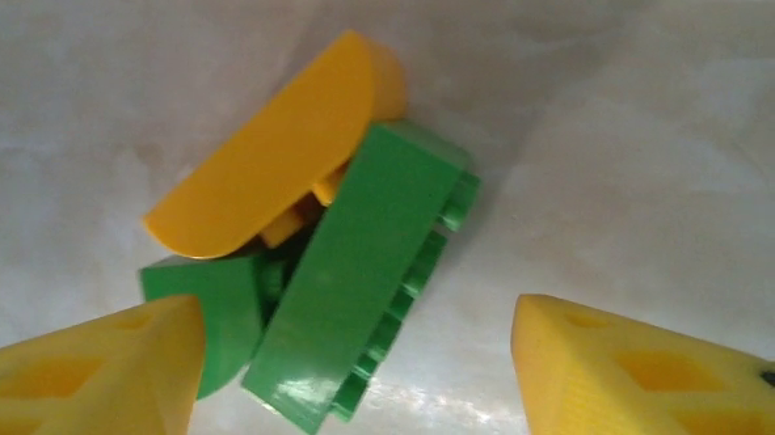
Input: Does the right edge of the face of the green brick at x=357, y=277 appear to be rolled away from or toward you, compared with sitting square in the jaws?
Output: Toward
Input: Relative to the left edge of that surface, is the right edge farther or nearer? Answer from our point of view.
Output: Nearer
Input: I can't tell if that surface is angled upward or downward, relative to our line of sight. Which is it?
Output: Down
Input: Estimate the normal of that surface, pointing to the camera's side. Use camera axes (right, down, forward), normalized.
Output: [-0.22, 0.20, -0.95]
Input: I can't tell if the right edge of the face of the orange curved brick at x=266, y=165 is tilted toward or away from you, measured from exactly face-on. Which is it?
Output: Toward
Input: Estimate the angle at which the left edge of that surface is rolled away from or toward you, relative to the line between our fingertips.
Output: Away by 17 degrees
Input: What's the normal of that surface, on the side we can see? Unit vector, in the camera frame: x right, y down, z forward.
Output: [-0.24, 0.19, -0.95]
